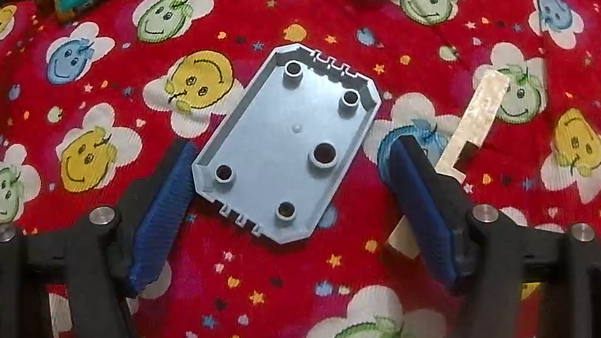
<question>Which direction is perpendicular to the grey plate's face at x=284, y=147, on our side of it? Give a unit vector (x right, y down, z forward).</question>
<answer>x=-0.01, y=-0.23, z=-0.97</answer>
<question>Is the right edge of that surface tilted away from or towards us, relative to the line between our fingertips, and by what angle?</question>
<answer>towards us by 1 degree</answer>
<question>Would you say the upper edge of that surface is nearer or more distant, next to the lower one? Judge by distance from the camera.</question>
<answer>more distant</answer>
